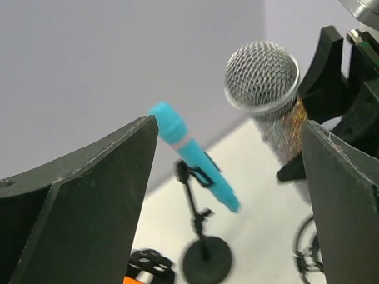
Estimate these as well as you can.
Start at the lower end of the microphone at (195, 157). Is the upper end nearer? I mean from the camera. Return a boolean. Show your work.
Ends: upper (153, 106); lower (238, 210)
Axis, lower to upper (right, down, forward): (-0.59, -0.73, -0.35)
Result: true
